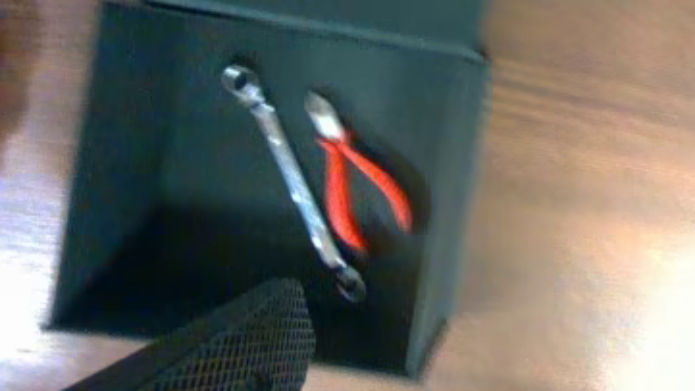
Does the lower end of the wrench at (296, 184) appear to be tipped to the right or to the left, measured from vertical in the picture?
Right.
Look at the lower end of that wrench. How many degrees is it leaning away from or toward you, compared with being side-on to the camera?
0 deg.
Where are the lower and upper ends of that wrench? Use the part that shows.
(355, 304) and (238, 62)
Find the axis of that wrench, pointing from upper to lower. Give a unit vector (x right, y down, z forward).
[0.43, 0.90, 0.05]
